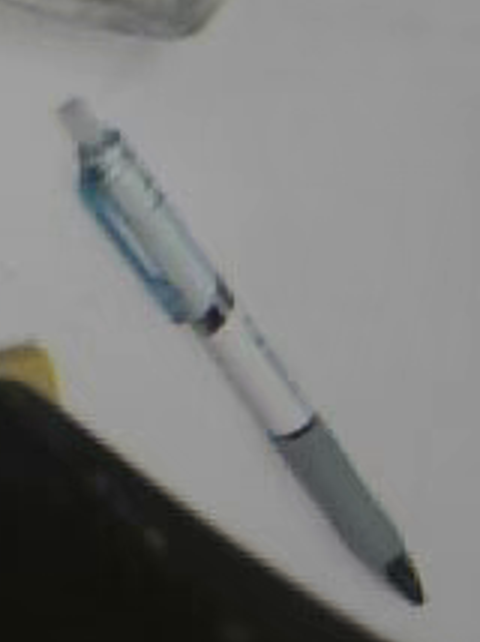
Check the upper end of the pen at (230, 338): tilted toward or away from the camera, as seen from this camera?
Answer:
toward
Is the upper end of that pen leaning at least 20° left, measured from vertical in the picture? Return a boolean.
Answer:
true
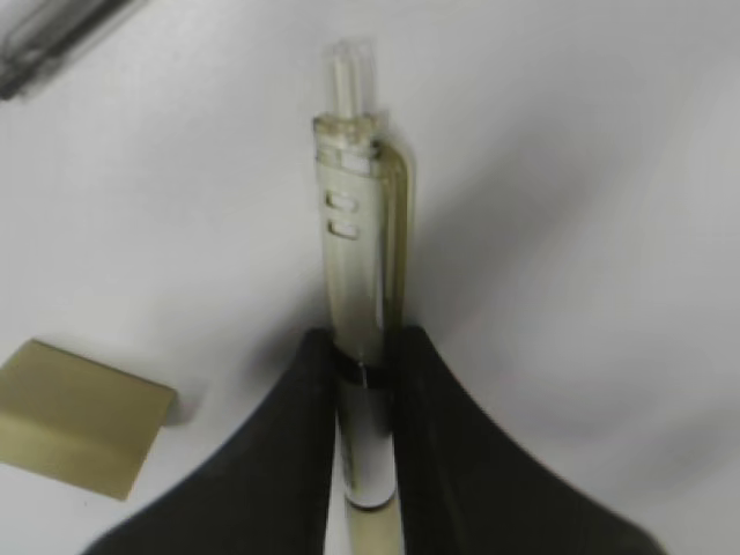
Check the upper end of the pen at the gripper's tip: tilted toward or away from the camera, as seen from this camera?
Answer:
toward
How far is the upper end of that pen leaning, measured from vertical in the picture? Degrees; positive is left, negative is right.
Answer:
2
